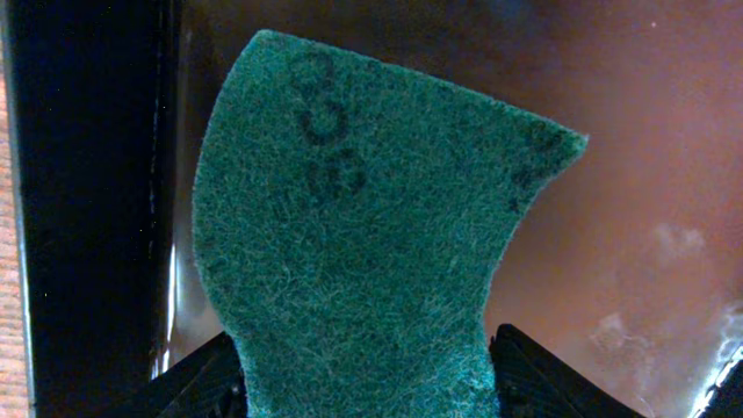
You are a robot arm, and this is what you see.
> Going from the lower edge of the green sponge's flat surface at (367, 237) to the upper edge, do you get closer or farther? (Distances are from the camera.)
closer
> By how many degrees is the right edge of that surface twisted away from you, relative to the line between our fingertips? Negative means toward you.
2
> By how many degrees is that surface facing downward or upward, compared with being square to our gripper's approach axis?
15° up
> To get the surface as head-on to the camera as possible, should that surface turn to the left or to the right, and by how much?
turn it 1° left
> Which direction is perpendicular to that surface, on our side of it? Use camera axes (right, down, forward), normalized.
(0.02, 0.19, -0.98)
